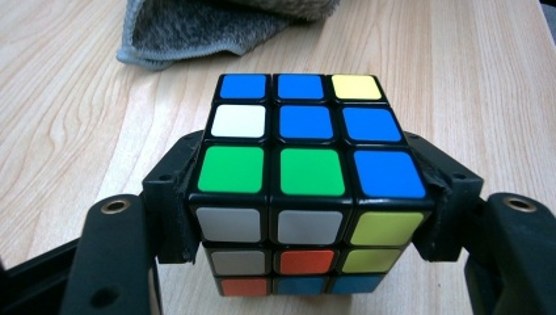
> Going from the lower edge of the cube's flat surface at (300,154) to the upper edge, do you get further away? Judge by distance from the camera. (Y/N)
Y
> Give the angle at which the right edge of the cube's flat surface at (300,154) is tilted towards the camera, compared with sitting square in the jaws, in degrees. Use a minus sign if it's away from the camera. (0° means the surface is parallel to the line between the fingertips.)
-1
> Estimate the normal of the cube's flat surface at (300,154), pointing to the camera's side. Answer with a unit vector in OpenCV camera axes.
x=0.01, y=-0.63, z=-0.77
